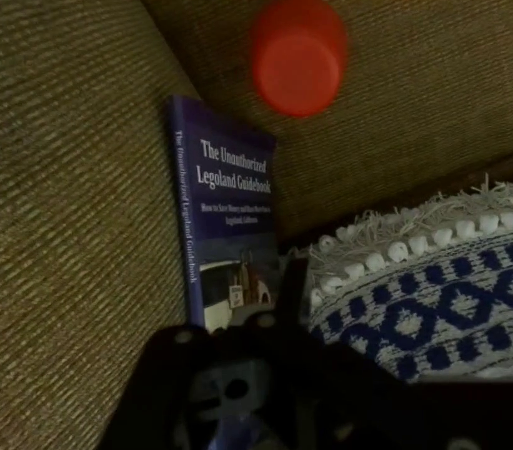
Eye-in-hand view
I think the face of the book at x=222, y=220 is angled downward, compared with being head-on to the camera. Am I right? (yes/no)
no

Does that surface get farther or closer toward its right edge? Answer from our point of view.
farther

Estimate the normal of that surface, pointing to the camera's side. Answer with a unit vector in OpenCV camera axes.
[0.94, -0.10, -0.34]

